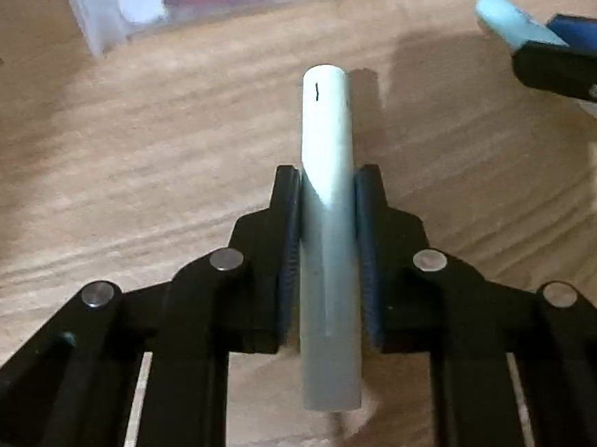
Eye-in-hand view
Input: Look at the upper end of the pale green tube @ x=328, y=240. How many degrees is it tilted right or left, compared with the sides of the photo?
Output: Left by 2 deg.
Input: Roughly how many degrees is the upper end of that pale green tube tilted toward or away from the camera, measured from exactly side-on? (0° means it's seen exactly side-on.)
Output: Away by 11 deg.
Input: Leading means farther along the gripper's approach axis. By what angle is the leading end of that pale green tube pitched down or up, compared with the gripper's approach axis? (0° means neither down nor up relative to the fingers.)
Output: Up by 43 deg.
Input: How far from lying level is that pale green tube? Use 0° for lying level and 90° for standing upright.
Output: 9 deg.
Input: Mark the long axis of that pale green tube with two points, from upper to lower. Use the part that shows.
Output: x=324, y=65 and x=333, y=412
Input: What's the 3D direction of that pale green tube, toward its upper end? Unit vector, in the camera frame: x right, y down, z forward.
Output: [0.00, -0.98, 0.20]
